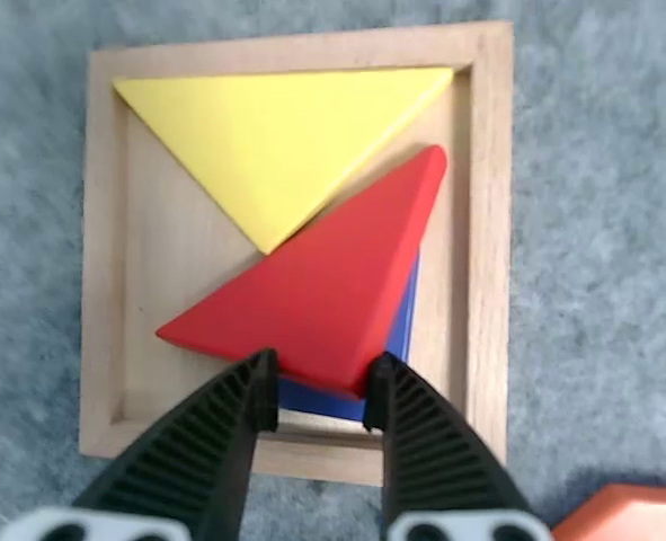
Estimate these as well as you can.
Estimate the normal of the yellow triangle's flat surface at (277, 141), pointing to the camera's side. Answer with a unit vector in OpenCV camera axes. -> x=-0.16, y=-0.01, z=-0.99
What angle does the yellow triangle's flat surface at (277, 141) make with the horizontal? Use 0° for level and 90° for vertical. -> 0°
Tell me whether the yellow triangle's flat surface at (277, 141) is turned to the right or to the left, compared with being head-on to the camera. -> to the left
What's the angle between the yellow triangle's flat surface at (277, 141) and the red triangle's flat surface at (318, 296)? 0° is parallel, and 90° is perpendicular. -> 28°
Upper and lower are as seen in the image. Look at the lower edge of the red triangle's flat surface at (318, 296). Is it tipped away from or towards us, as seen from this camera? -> towards us
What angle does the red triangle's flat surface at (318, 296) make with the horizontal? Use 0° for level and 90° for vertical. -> 28°
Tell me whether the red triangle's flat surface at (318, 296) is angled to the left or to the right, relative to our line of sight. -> to the left
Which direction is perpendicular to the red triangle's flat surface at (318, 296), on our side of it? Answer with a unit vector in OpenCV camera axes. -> x=-0.38, y=-0.40, z=-0.83
